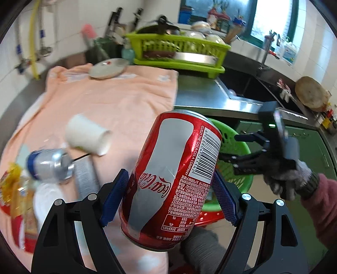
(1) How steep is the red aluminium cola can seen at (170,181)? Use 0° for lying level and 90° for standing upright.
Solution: 20 degrees
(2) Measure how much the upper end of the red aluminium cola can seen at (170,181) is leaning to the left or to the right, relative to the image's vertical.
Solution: 22 degrees to the right
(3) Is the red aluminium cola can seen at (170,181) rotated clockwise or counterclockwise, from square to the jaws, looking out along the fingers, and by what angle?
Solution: 25 degrees clockwise
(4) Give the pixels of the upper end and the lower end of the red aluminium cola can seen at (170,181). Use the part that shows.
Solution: (195,112) and (141,247)
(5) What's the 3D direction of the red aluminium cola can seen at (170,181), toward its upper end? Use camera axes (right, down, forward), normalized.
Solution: (0.36, -0.88, 0.32)
